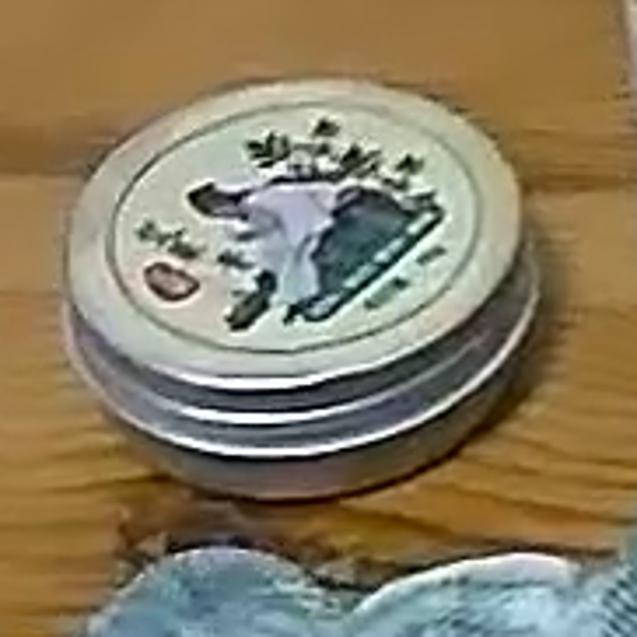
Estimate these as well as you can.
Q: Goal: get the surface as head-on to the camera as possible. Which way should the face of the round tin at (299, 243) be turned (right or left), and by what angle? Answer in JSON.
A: {"turn": "right", "degrees": 8}
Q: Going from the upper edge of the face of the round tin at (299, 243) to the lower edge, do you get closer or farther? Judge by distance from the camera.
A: closer
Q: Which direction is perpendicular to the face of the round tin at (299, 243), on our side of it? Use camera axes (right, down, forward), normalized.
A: x=-0.08, y=-0.72, z=-0.69
